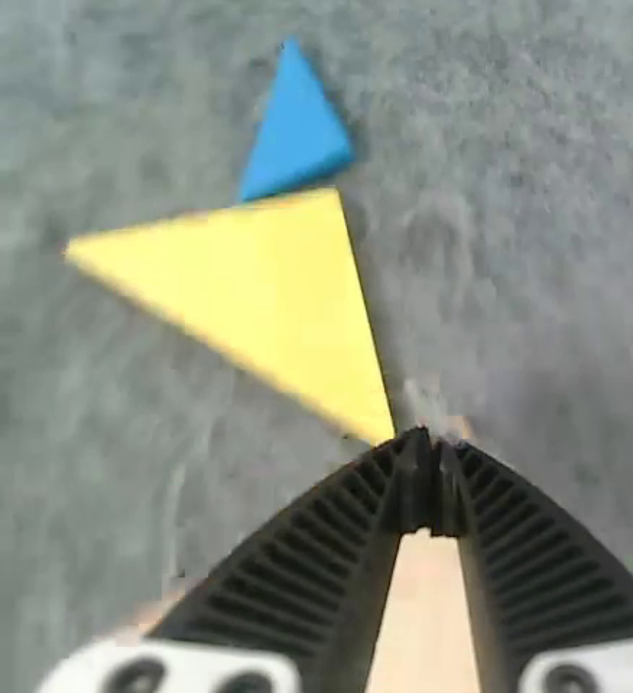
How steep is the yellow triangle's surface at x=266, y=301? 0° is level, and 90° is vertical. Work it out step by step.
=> Normal (right, down, forward): [-0.10, -0.07, -0.99]
Up: [-0.11, -0.11, -0.99]
Result: 2 deg
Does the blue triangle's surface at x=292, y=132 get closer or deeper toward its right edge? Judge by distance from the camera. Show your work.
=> Normal (right, down, forward): [-0.11, -0.14, -0.98]
Result: closer
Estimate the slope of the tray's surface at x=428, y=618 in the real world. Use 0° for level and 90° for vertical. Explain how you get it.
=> Normal (right, down, forward): [-0.13, -0.05, -0.99]
Up: [-0.11, -0.11, -0.99]
Result: 3 deg
